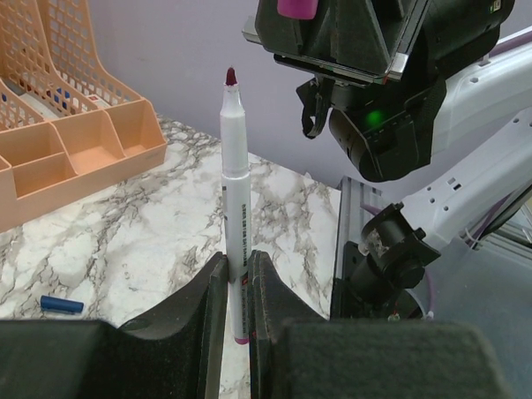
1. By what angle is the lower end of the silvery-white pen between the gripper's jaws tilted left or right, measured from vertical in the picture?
Right by 1 degree.
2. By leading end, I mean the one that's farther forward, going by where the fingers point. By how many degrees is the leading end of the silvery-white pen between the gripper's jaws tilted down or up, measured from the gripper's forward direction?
Up by 72 degrees.
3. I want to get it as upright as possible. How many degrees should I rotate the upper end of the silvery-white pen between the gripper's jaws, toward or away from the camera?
Turn it toward the camera by 5 degrees.
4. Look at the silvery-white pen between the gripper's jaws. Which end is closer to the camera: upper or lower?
Upper.
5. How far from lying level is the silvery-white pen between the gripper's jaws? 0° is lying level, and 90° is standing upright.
70 degrees.
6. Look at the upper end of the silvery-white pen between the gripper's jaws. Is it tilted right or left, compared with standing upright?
Left.
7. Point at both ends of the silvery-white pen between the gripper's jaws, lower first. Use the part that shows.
(239, 344) and (233, 68)
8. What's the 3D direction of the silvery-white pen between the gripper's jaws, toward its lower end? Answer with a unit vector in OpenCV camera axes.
x=-0.03, y=0.87, z=0.49
